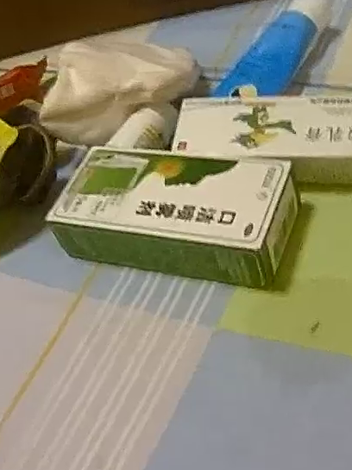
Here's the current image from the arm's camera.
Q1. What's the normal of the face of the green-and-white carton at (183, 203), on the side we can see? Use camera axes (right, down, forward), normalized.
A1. x=-0.26, y=-0.63, z=-0.73

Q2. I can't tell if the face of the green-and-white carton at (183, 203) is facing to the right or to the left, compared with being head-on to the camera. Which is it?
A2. to the left

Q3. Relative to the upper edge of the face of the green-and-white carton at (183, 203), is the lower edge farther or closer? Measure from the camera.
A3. closer

